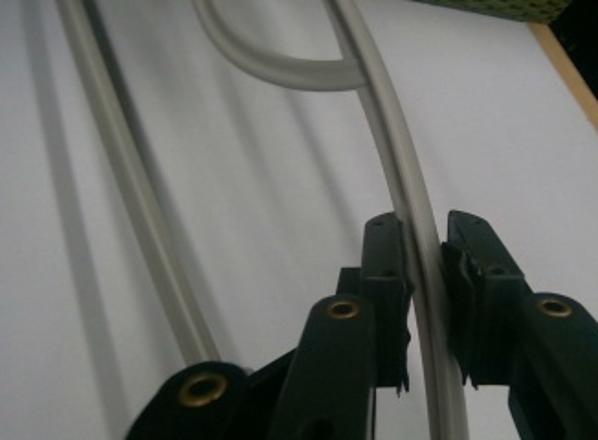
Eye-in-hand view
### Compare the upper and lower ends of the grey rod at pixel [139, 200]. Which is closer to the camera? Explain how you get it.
Ends: upper [64, 0]; lower [202, 365]
Axis, lower to upper (right, down, forward): (-0.40, -0.87, 0.29)
Result: Lower

